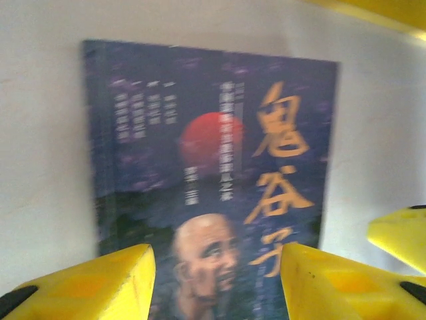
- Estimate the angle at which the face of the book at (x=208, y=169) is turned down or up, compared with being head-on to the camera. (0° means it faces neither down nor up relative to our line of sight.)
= 10° down
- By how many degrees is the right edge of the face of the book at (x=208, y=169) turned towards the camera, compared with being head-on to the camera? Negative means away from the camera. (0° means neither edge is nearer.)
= -22
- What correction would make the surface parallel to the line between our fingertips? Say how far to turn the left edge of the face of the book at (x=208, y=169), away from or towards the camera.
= Turn it 23° away from the camera
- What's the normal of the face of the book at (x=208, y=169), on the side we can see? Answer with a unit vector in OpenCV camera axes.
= [0.38, 0.13, -0.92]
